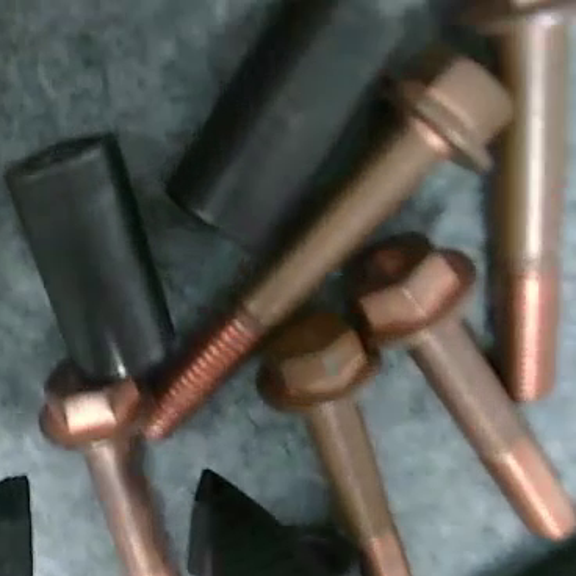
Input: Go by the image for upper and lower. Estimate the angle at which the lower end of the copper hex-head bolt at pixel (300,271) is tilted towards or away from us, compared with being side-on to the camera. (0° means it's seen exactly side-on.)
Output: Away from us by 8 degrees
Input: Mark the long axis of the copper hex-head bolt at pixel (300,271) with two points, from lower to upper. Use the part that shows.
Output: (145,433) and (490,73)
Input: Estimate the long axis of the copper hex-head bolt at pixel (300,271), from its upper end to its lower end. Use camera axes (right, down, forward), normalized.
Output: [-0.67, 0.73, 0.15]
